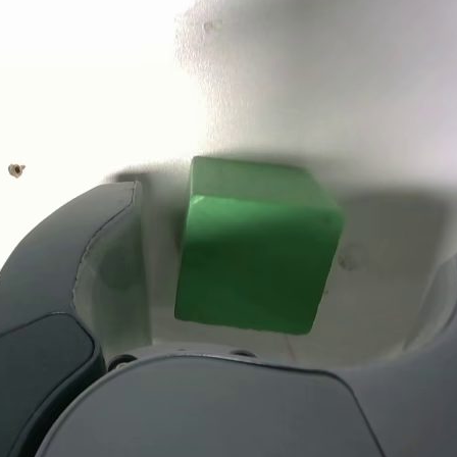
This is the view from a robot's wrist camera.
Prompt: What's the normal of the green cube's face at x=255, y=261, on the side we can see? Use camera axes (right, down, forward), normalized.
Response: [0.07, 0.36, -0.93]

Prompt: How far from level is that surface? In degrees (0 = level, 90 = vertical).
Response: 3 degrees

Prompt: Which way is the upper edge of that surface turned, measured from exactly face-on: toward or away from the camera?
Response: toward

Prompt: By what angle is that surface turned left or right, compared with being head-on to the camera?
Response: right by 8 degrees

